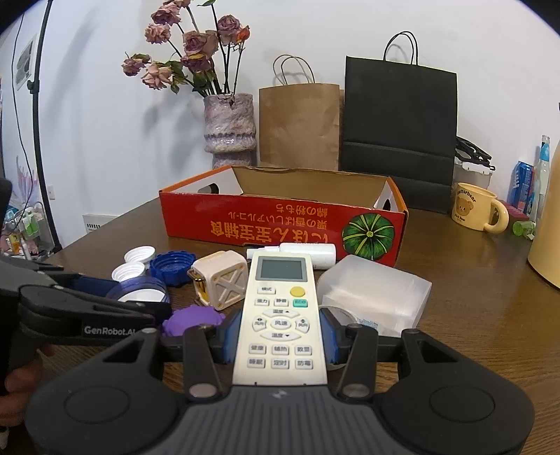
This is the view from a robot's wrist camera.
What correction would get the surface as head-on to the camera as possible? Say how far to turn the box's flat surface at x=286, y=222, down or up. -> Turn it up by 24°
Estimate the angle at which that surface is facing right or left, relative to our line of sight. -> Left by 18°
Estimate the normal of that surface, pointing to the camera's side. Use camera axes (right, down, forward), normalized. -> (-0.30, 0.40, -0.86)
